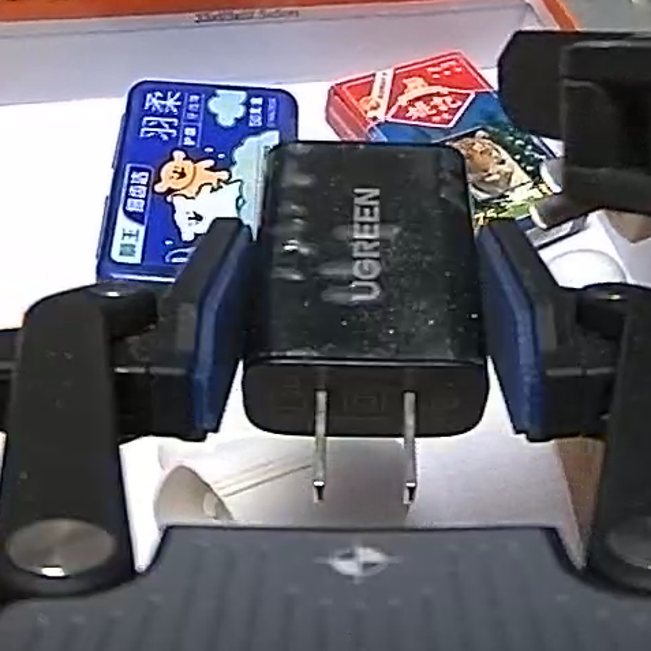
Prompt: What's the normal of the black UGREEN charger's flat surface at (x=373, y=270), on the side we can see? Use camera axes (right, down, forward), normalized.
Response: [-0.02, -0.64, -0.77]

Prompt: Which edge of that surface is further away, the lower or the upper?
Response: upper

